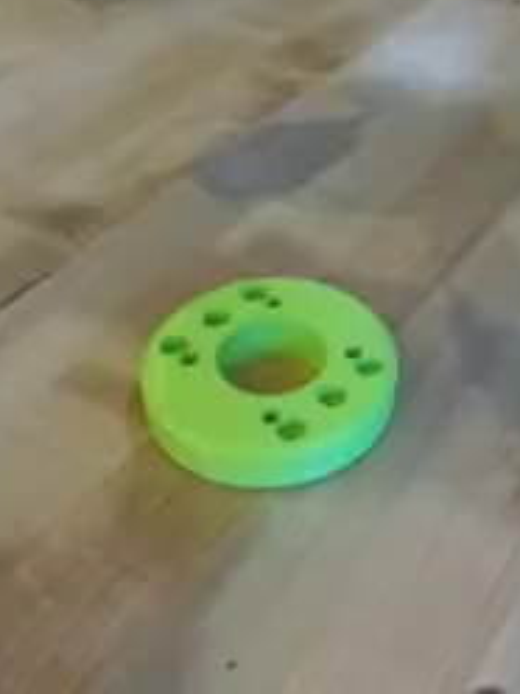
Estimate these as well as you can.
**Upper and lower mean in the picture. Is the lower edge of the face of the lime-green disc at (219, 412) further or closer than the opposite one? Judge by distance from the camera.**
Closer

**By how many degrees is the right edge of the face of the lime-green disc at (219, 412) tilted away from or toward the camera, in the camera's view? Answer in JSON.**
{"direction": "toward", "degrees": 5}

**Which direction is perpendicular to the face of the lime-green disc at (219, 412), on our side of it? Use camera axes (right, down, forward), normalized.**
(-0.04, -0.71, -0.71)

